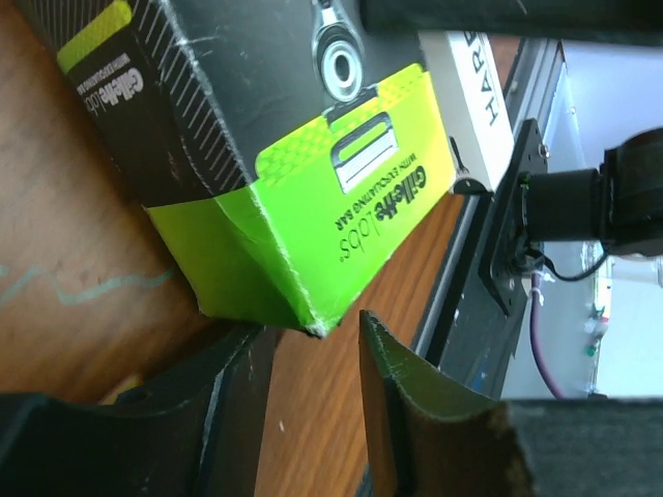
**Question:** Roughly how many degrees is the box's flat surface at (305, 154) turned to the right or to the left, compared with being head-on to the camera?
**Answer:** right by 44°

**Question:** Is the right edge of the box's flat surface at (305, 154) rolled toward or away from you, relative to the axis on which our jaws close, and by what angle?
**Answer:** away by 48°

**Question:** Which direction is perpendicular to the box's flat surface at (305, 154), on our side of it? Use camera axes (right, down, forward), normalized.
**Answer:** (0.74, 0.02, -0.67)

